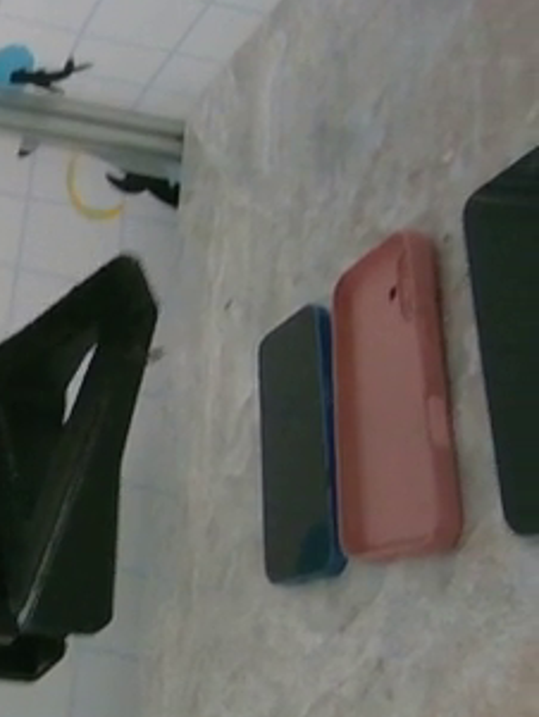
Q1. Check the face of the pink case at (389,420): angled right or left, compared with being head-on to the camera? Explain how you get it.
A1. Normal (right, down, forward): (-0.90, -0.18, -0.40)
Result: Left

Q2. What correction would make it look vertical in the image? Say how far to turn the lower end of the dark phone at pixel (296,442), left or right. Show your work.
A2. Ends: lower (301,586); upper (292,305)
Result: Turn it left by 2 degrees

